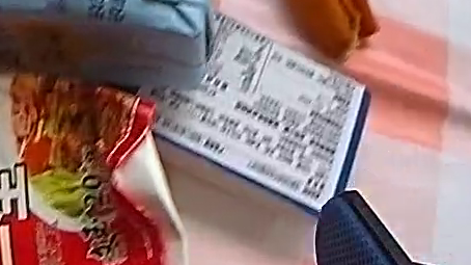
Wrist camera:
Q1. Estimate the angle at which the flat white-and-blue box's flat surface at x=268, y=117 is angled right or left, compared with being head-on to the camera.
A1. 24 degrees right

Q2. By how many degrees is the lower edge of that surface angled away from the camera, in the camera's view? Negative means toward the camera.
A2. -19

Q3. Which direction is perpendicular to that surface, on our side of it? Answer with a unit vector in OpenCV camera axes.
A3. (0.35, -0.28, -0.89)

